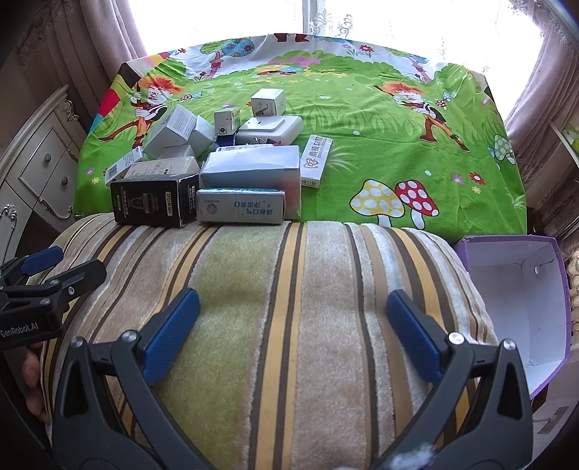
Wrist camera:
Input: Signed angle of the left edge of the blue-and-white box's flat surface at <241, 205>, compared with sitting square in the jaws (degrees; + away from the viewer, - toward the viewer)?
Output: -1
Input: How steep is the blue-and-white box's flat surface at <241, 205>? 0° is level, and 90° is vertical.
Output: 40 degrees.
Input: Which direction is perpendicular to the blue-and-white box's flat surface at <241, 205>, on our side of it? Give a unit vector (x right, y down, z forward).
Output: [0.00, 0.20, -0.98]
